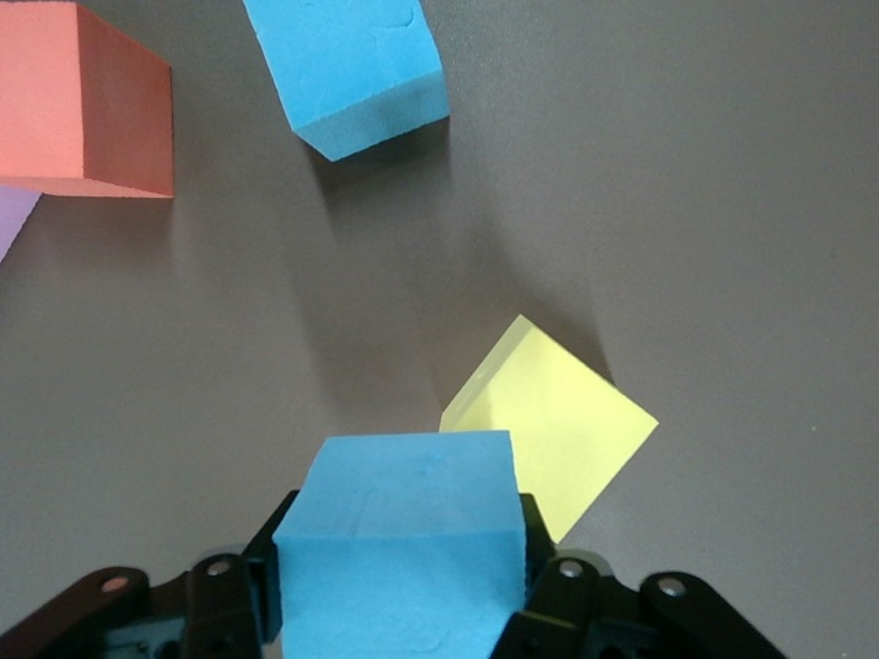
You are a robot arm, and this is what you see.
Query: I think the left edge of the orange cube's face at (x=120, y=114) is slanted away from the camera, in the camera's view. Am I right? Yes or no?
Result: No.
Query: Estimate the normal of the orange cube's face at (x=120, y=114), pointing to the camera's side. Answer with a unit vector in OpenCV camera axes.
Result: (1.00, 0.03, -0.07)
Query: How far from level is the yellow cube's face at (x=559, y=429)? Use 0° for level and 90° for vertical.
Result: 0°.
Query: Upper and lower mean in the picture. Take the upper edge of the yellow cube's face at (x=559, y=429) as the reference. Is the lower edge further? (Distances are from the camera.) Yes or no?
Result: Yes.
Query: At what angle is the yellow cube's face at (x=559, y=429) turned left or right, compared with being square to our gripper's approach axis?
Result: Left by 2°.
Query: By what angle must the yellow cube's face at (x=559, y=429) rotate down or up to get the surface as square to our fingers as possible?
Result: Turn it up by 2°.
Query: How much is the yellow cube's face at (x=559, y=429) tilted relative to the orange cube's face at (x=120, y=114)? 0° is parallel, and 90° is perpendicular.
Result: 89°.
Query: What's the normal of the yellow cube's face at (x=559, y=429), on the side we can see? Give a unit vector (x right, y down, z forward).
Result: (-0.05, 0.11, -0.99)
